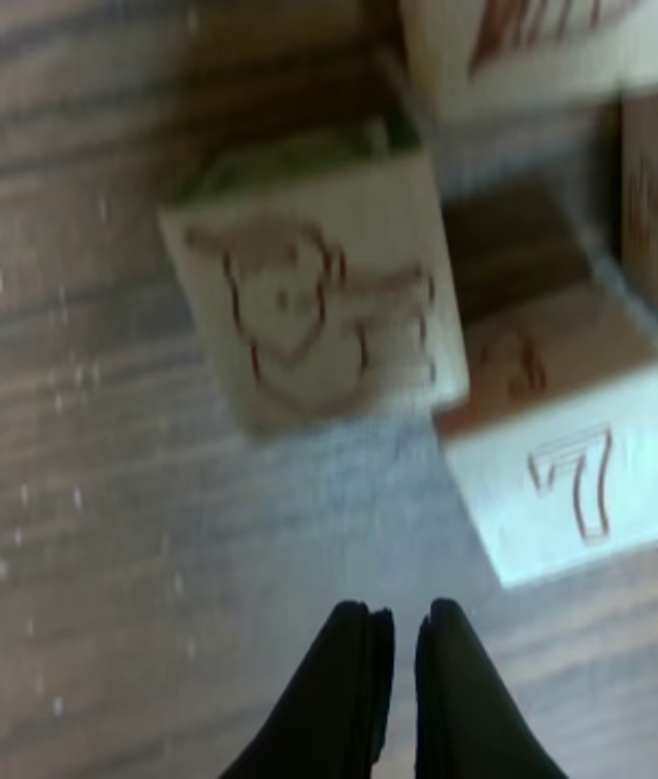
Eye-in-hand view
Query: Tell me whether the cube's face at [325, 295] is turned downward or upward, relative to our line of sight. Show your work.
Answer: Normal (right, down, forward): x=-0.01, y=0.46, z=-0.89
Result: down
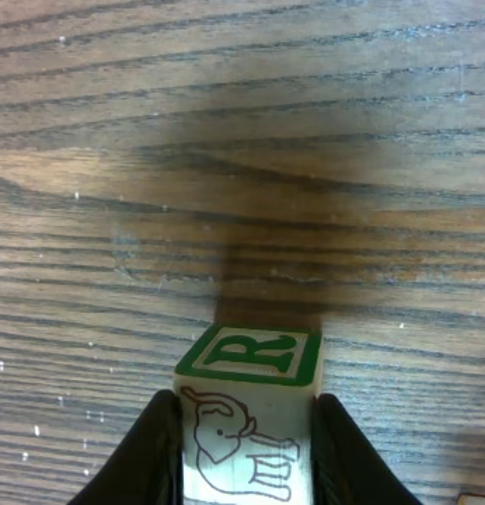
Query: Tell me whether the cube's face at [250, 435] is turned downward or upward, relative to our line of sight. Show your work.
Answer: Normal (right, down, forward): x=-0.13, y=0.13, z=-0.98
Result: down
